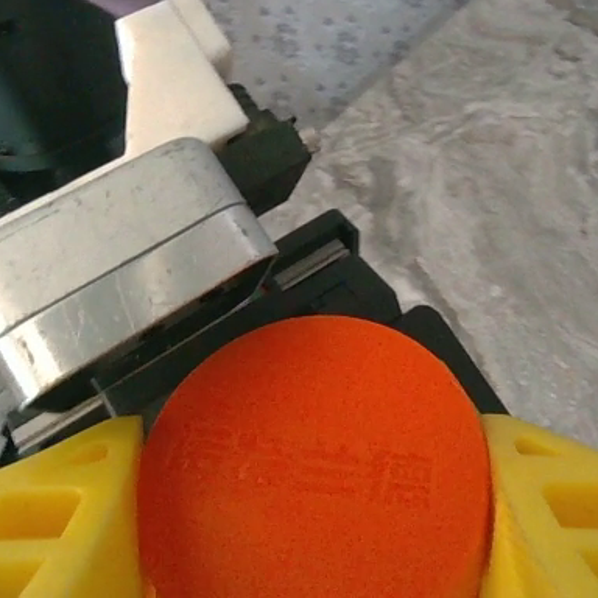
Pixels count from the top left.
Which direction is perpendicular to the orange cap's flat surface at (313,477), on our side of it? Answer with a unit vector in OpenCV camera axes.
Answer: x=-0.07, y=-0.52, z=-0.85
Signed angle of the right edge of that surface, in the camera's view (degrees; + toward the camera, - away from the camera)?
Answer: 3
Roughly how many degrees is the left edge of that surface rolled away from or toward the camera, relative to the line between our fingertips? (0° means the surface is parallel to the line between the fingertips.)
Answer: Away from the camera by 2°.
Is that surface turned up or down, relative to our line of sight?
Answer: Up.
